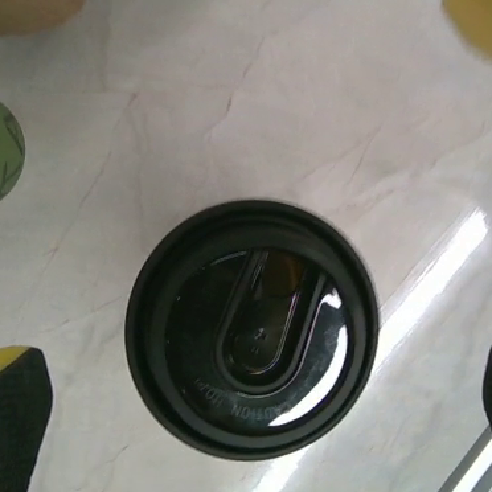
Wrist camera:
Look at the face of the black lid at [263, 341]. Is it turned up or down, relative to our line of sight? Down.
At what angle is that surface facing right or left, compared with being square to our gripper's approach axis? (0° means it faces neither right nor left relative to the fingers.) Right by 4 degrees.
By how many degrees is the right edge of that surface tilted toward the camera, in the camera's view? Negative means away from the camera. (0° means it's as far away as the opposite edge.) -3
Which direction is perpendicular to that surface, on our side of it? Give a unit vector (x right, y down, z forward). (0.02, 0.08, -1.00)
